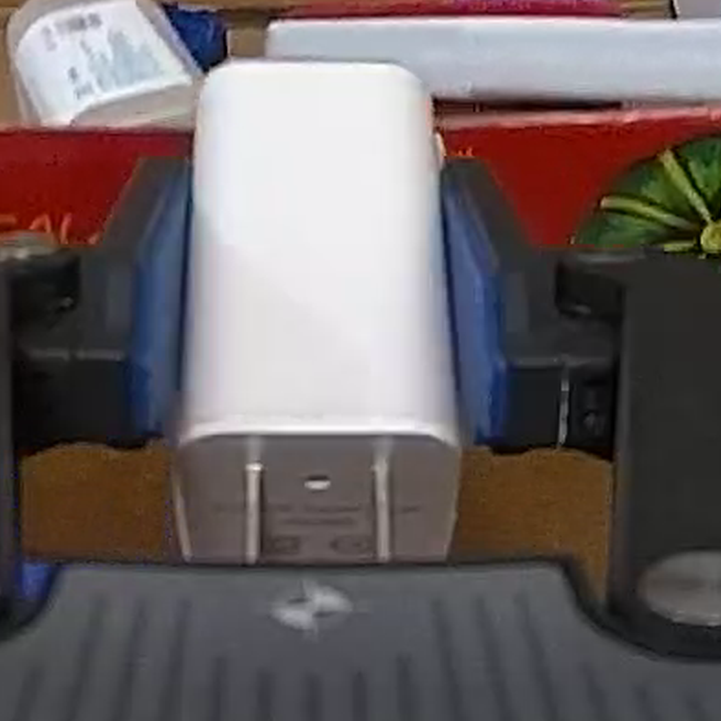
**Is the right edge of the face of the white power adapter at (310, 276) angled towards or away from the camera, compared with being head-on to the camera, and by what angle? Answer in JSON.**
{"direction": "towards", "degrees": 1}

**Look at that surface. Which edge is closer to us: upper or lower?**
Lower

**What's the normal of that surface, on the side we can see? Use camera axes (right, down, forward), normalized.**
[0.01, -0.56, -0.83]

